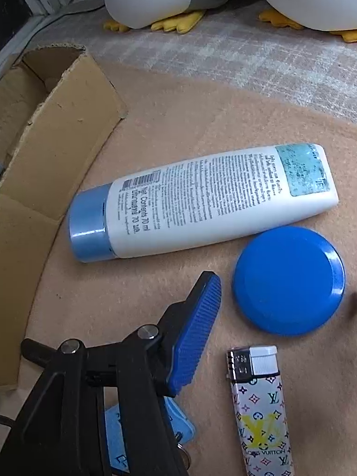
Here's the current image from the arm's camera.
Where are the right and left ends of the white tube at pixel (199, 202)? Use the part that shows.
(332, 172) and (69, 236)

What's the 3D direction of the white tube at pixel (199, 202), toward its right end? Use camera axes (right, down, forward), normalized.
x=0.93, y=-0.22, z=-0.29

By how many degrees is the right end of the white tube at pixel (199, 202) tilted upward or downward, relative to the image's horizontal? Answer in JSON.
{"direction": "up", "degrees": 14}

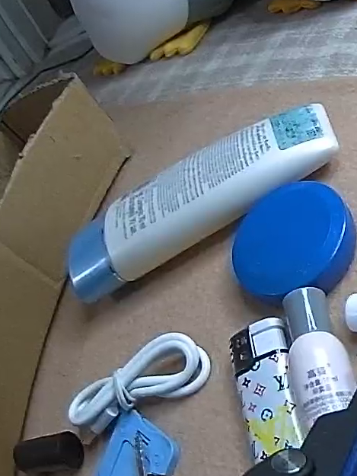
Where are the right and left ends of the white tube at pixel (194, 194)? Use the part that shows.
(330, 121) and (68, 280)

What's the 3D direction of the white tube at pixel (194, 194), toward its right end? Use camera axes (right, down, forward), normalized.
x=0.82, y=-0.46, z=-0.34

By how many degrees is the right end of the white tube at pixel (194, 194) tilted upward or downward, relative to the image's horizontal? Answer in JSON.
{"direction": "up", "degrees": 31}

